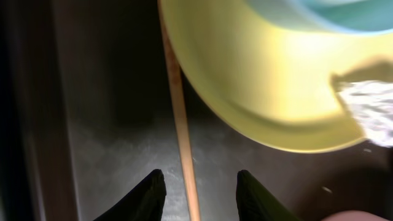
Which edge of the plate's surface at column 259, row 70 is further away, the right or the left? Right
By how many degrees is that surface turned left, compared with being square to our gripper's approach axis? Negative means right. -12
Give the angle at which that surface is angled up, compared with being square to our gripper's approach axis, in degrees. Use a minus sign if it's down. 19
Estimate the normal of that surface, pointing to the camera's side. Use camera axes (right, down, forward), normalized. [0.19, 0.13, -0.97]
